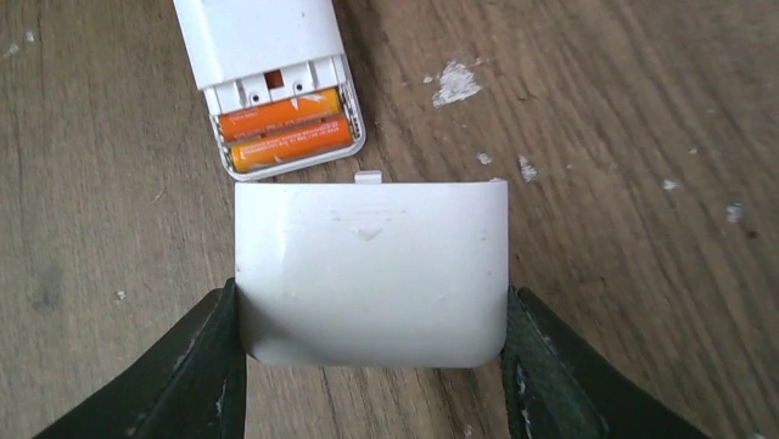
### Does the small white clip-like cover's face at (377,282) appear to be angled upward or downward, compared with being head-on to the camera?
downward

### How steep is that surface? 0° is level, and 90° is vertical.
21 degrees

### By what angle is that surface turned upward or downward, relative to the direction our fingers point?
21 degrees upward

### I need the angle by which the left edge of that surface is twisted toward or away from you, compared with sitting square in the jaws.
1 degree away from me

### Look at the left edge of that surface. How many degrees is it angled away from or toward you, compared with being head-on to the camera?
3 degrees away from me

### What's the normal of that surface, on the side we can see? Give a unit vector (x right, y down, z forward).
[-0.03, 0.23, -0.97]

